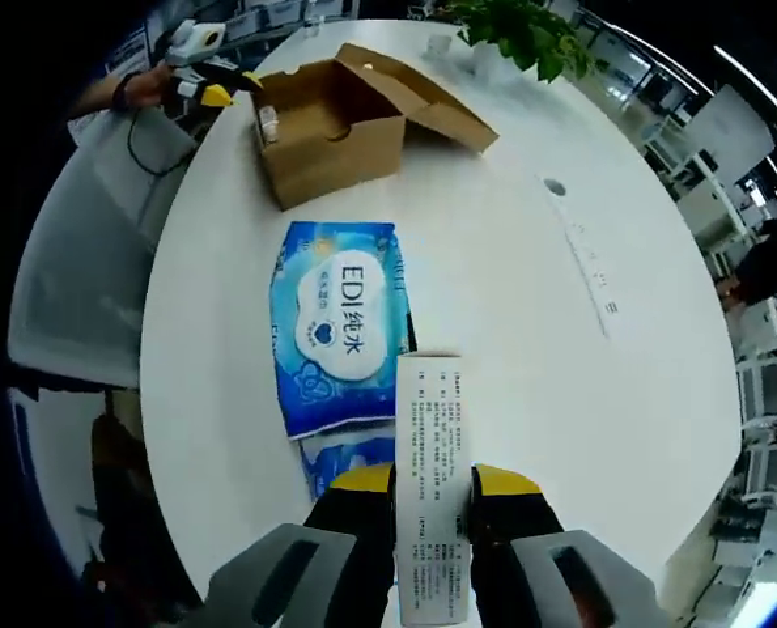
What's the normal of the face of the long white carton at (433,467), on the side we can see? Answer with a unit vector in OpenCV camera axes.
(-0.07, -0.44, -0.90)
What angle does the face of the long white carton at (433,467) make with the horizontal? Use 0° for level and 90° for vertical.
9 degrees
